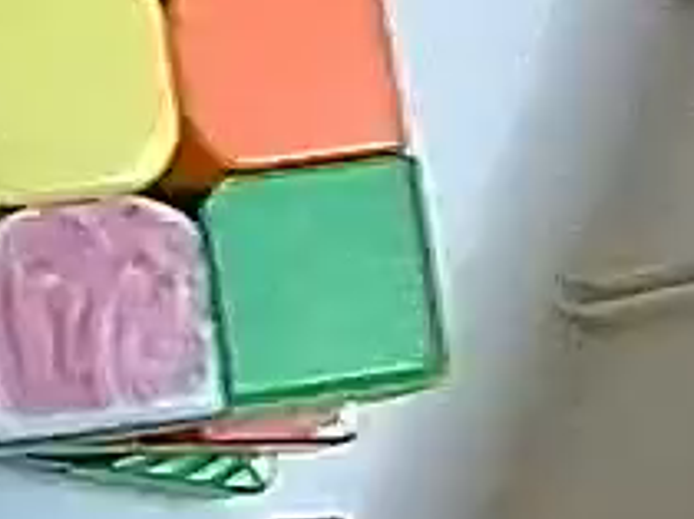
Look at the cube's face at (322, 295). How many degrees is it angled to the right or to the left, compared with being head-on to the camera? right by 12 deg
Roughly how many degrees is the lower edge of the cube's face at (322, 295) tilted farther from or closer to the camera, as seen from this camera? closer by 6 deg
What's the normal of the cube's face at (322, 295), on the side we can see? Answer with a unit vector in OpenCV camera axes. (0.22, -0.12, -0.97)
